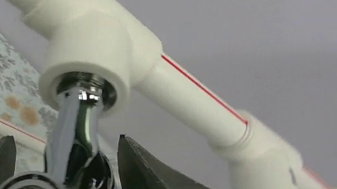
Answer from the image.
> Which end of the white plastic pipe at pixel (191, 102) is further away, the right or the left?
The right end.
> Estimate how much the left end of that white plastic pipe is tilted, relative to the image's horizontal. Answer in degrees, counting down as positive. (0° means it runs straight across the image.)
-40
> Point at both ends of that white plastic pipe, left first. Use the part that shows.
(149, 67) and (238, 141)
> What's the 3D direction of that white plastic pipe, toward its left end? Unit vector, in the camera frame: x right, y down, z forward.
(-0.60, -0.50, -0.62)
